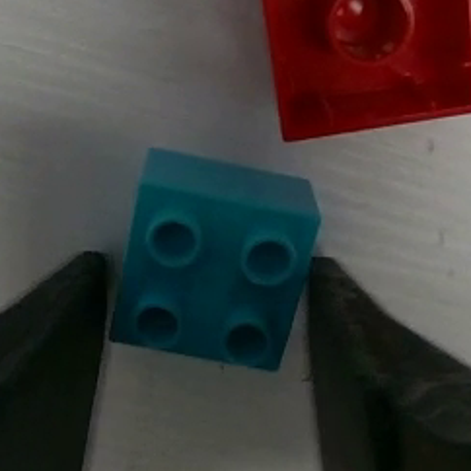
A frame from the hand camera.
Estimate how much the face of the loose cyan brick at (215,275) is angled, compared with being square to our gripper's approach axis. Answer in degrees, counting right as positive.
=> -1
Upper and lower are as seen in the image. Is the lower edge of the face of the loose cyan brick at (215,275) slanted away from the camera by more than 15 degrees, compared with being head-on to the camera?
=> Yes.
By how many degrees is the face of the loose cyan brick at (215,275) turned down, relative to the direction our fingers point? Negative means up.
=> -32
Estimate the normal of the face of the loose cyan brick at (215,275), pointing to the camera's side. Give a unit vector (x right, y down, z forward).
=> (-0.02, 0.37, -0.93)
